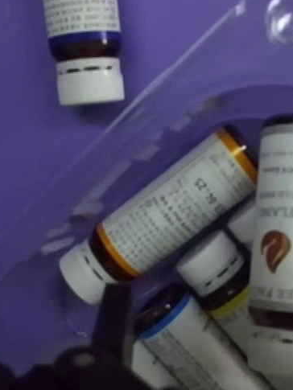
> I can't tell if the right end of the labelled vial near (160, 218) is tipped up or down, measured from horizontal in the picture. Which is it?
Up
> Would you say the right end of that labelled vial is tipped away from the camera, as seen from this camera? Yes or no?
No
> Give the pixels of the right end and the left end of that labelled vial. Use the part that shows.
(250, 148) and (69, 288)
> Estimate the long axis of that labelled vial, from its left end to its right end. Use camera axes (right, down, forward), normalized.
(0.77, -0.61, -0.18)
